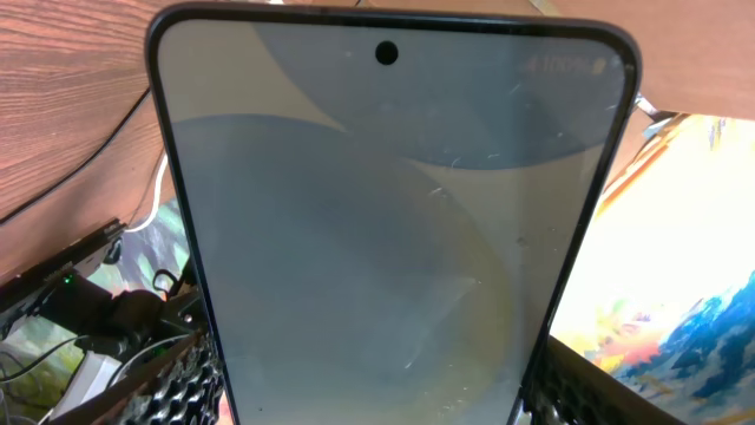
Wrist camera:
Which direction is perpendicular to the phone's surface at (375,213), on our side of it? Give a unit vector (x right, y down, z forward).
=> (-0.06, 0.46, -0.89)
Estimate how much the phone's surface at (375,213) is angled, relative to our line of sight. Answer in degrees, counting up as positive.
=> -27
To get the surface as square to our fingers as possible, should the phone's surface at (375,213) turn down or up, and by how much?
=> Turn it up by 1 degree
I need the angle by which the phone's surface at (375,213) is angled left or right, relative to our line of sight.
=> Left by 4 degrees
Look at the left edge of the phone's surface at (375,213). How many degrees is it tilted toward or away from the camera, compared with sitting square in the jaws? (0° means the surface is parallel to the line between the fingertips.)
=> Away by 3 degrees
